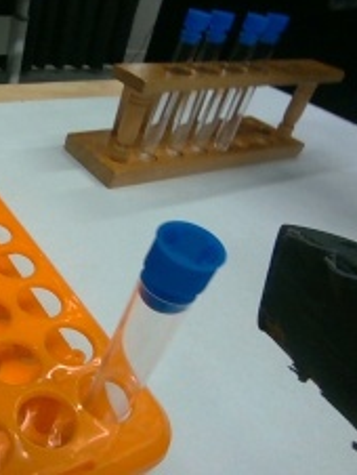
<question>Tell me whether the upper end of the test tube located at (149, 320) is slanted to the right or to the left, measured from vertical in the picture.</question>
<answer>Right.</answer>
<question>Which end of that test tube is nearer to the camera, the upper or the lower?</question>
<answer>Upper.</answer>
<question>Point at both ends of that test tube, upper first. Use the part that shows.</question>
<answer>(200, 227) and (96, 414)</answer>
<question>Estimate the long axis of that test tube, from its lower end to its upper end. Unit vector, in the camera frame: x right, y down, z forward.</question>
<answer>[0.36, -0.74, -0.57]</answer>
